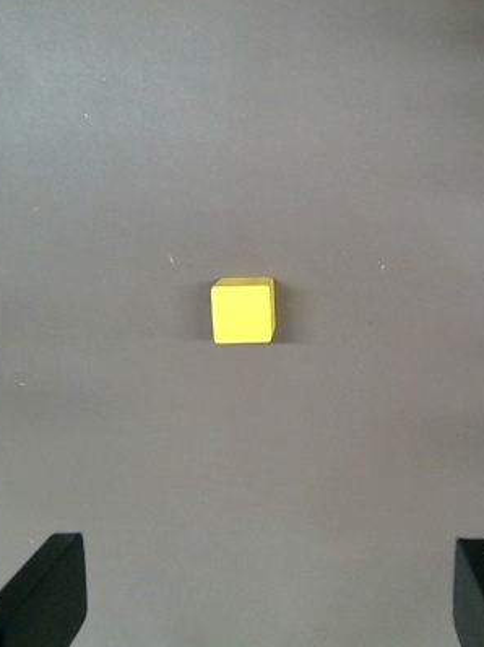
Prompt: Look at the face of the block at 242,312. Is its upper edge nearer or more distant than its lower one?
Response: nearer

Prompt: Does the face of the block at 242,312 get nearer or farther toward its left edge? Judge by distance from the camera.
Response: farther

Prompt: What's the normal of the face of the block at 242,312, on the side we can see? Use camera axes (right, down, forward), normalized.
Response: [-0.15, 0.22, -0.96]

